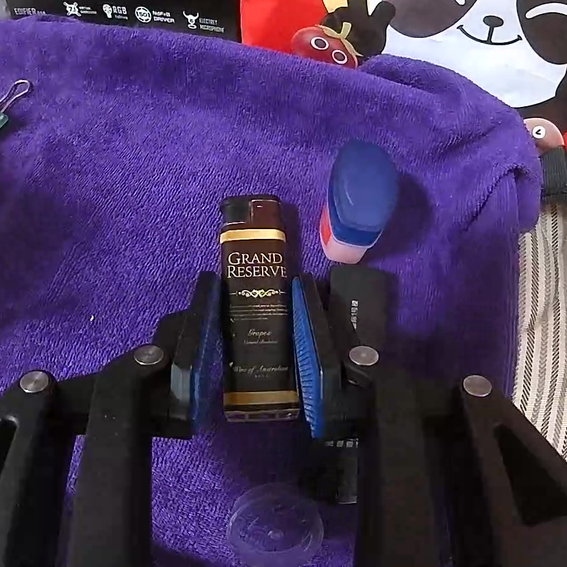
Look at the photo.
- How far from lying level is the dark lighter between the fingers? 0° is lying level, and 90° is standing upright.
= 0 deg
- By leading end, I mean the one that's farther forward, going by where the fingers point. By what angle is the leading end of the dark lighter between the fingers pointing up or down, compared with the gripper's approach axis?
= up by 41 deg
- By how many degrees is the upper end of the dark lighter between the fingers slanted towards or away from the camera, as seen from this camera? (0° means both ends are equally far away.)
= away from the camera by 17 deg
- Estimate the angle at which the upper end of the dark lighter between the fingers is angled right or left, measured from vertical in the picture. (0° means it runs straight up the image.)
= left by 4 deg
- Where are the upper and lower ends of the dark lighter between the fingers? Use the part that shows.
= (248, 195) and (263, 421)
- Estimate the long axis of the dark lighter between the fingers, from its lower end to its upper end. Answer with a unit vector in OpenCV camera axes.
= (-0.09, -0.94, 0.32)
